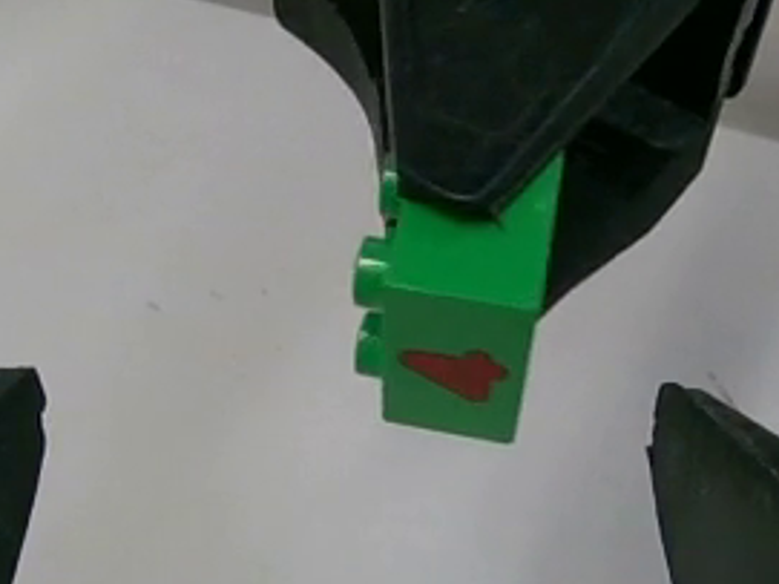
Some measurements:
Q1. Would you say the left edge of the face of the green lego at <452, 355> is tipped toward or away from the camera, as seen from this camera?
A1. away

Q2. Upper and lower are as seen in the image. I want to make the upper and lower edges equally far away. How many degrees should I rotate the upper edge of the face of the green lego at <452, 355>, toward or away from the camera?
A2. turn it away from the camera by 49°

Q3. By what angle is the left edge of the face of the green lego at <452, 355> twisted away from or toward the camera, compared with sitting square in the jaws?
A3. away by 11°

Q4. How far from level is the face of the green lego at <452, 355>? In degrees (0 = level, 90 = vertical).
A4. 88°

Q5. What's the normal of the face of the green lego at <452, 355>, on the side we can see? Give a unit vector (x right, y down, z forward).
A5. (-0.19, 0.71, -0.68)

